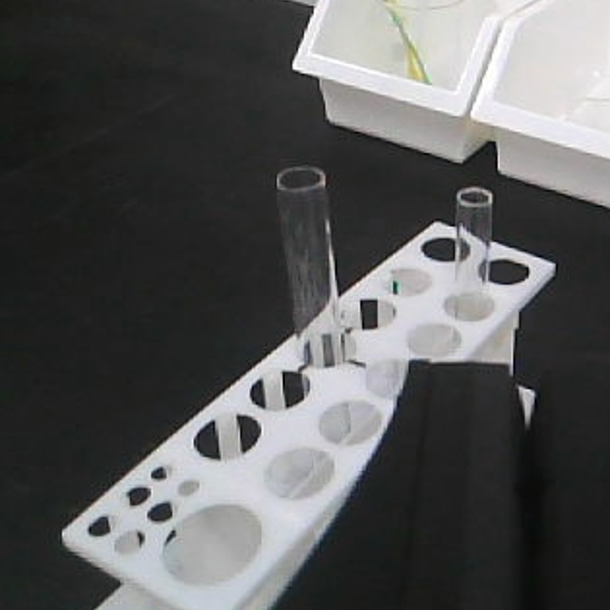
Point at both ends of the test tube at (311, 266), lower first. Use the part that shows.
(323, 367) and (299, 166)
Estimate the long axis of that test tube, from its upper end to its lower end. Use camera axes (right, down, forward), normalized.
(0.11, 0.74, 0.67)
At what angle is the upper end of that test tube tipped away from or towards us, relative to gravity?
5 degrees towards us
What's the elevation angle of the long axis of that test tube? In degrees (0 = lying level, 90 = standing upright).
84 degrees
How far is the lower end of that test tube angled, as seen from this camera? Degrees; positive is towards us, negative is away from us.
-40
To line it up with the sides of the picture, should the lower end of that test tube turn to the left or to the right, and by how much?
turn it 7 degrees to the left
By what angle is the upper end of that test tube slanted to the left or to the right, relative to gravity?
3 degrees to the left
